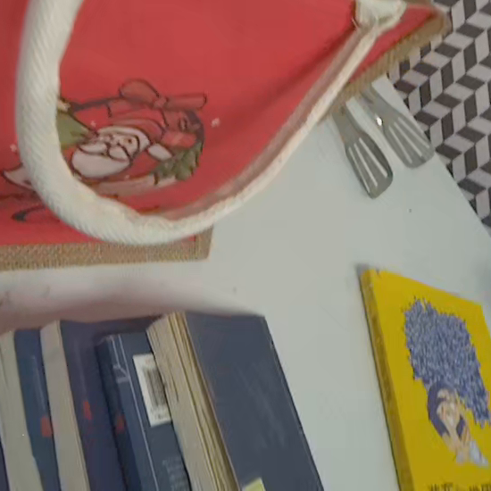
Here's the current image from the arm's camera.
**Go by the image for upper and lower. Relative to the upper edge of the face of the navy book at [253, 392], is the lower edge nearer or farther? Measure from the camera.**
nearer

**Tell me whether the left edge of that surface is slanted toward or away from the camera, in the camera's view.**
toward the camera

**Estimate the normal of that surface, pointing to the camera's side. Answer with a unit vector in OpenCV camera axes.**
(0.71, -0.43, -0.56)

